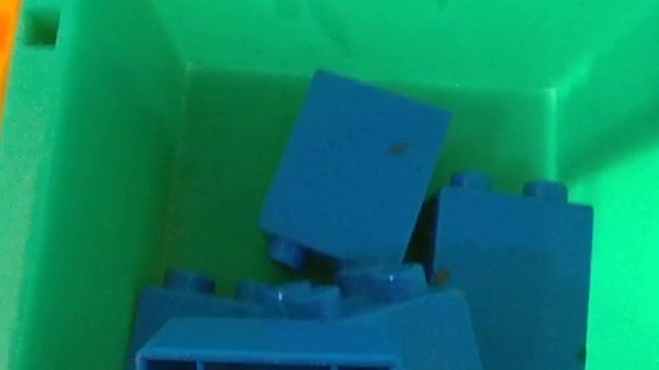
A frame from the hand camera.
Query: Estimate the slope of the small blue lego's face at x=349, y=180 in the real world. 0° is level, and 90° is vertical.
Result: 0°
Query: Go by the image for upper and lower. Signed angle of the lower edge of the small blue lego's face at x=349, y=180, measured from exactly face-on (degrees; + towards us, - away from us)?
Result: 12
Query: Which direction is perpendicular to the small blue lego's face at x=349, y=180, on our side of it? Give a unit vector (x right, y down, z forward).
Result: x=0.01, y=-0.20, z=-0.98
